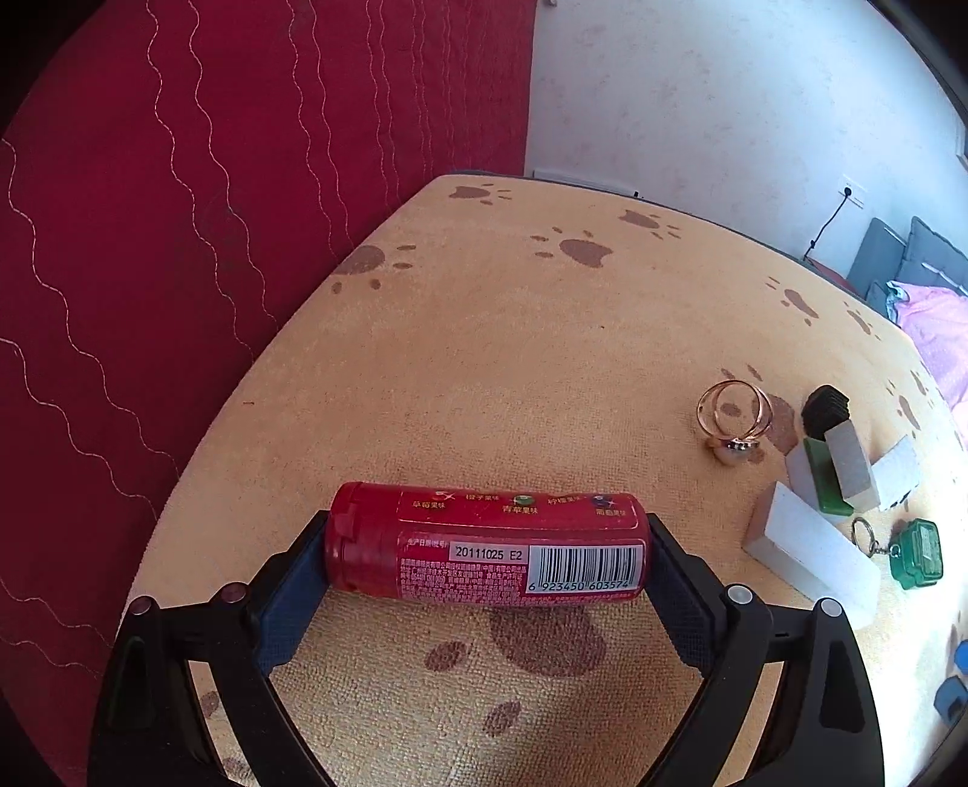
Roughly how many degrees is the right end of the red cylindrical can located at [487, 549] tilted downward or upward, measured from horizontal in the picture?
downward by 3 degrees

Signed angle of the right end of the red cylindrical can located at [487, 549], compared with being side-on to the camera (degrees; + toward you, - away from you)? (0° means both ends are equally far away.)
-3

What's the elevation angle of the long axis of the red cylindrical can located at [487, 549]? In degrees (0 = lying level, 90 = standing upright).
1 degree

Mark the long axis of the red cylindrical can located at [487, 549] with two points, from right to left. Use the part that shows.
[650, 549] and [325, 531]

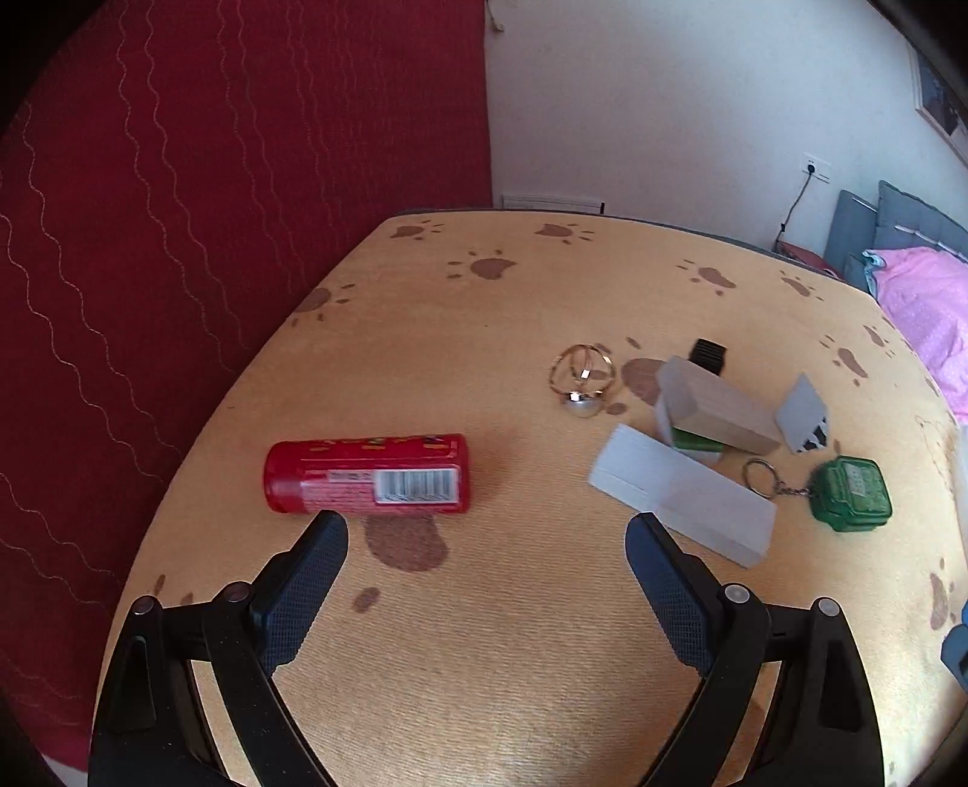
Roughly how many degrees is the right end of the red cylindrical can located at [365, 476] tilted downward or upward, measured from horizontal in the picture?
upward by 1 degree

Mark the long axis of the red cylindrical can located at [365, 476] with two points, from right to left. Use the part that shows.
[468, 474] and [263, 476]

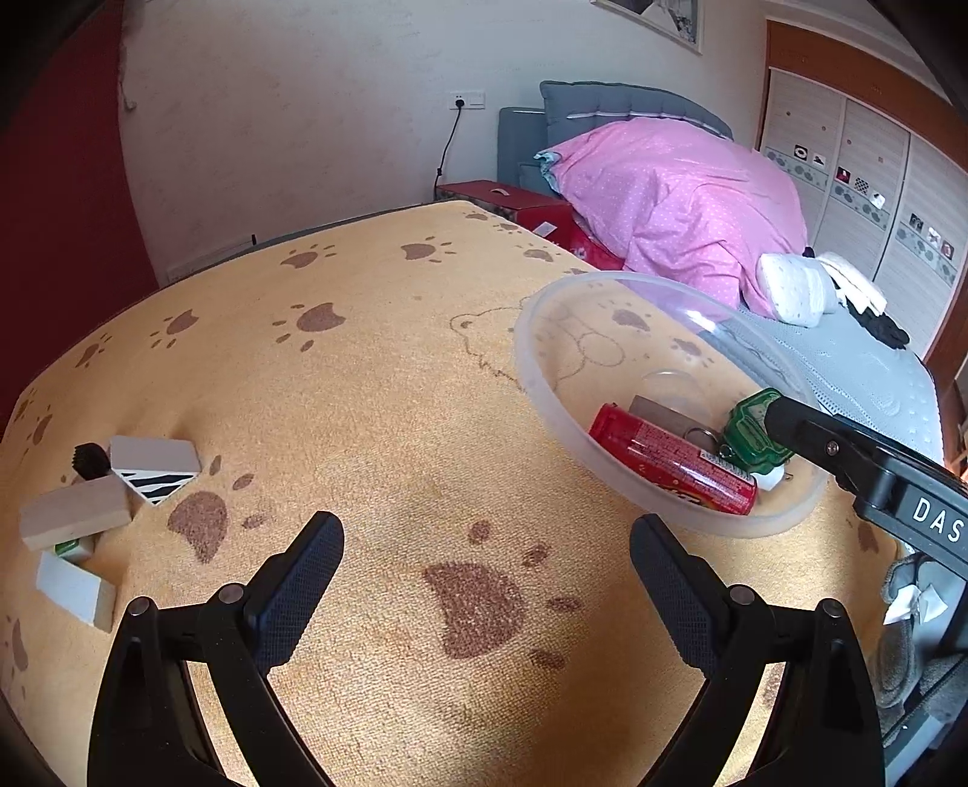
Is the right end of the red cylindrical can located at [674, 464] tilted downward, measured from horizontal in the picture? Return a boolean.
true

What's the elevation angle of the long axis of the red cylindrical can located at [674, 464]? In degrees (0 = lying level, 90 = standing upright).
2 degrees

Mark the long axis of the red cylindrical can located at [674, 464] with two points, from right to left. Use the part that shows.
[751, 508] and [594, 421]

